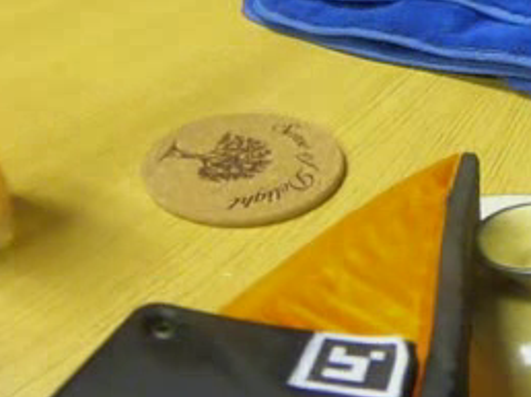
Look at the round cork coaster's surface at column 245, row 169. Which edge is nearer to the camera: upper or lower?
Lower.
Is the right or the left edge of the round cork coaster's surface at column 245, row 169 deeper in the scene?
Left.
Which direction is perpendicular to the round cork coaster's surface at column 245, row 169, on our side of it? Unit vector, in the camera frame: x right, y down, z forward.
x=-0.17, y=-0.77, z=-0.61
